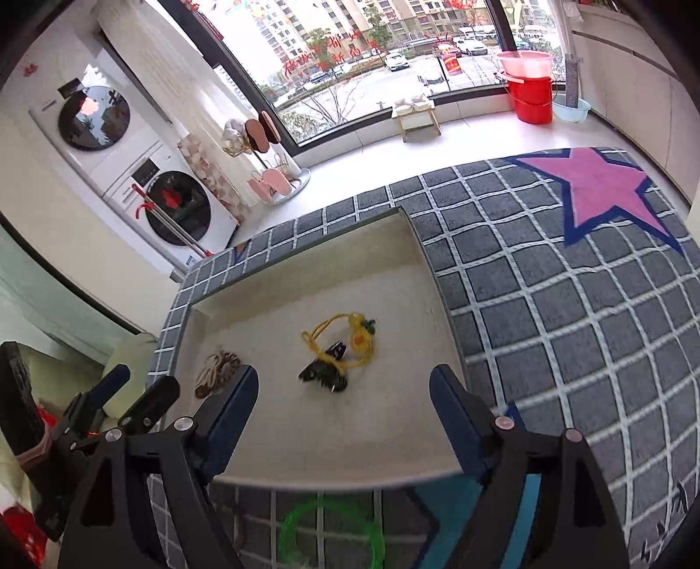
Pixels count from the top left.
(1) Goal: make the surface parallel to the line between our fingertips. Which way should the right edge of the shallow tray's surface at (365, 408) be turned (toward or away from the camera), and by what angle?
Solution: Turn it 25° away from the camera
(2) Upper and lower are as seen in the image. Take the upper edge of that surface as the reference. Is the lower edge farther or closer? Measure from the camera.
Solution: Closer
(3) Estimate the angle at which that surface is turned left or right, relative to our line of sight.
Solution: 21° left
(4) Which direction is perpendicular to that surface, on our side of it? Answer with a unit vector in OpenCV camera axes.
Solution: (-0.41, -0.56, -0.72)
